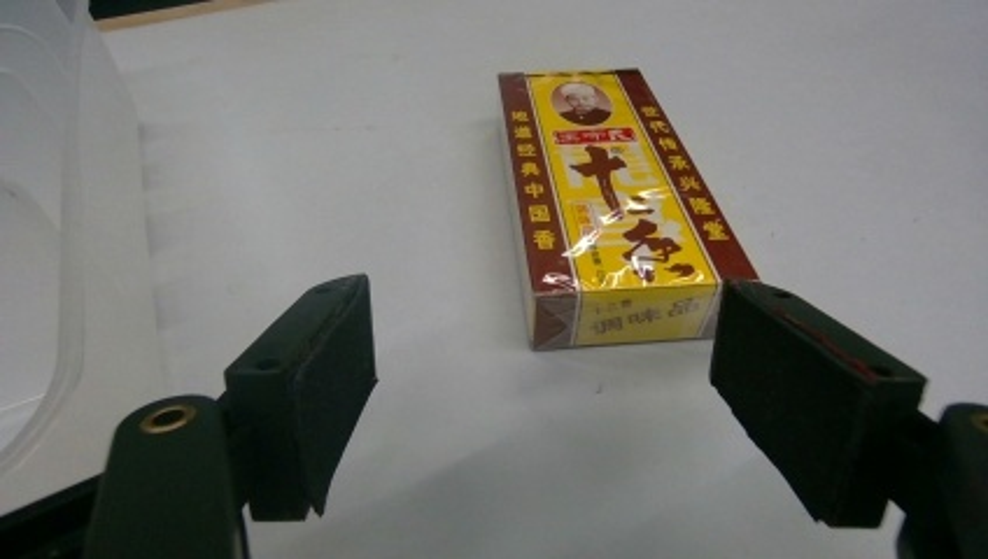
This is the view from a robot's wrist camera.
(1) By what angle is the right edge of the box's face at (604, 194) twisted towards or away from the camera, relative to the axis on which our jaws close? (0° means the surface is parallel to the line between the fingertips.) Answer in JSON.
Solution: {"direction": "none", "degrees": 0}
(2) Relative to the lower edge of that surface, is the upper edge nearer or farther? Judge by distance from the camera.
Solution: farther
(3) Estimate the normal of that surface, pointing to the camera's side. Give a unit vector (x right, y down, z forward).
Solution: [0.00, -0.67, -0.74]
